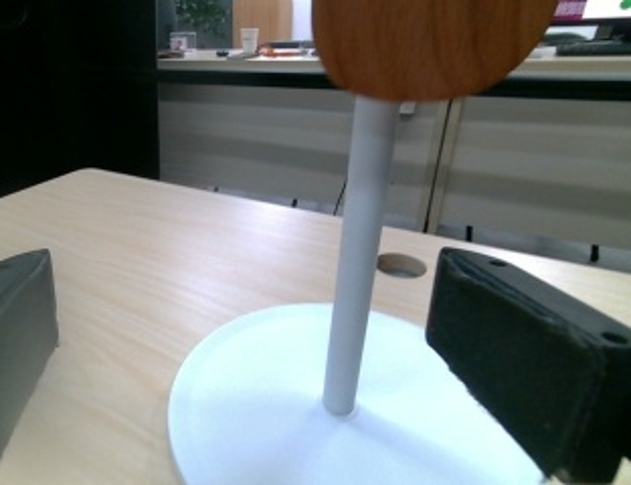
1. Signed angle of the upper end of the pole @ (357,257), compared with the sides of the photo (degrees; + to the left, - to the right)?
-8
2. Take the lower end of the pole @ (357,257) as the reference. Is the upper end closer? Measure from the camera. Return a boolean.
true
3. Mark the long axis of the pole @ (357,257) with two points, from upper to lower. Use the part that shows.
(377,98) and (335,415)
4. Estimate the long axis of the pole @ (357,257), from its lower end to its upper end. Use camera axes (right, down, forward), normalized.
x=0.07, y=-0.89, z=-0.45
